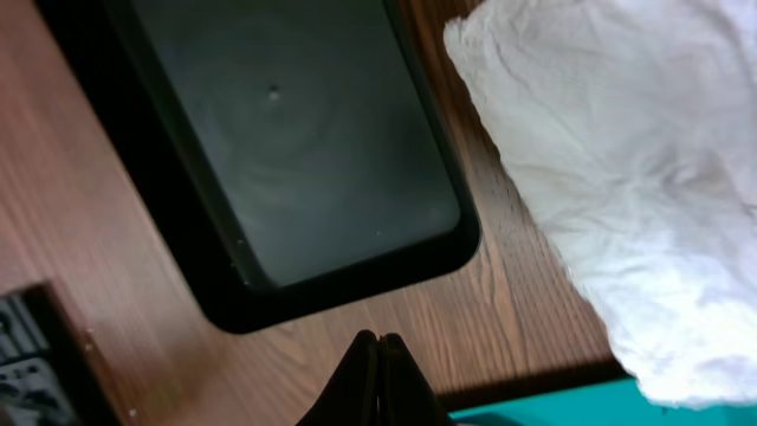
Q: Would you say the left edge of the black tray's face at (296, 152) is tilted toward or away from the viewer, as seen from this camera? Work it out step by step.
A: Normal (right, down, forward): (-0.17, 0.26, -0.95)
Result: Away.
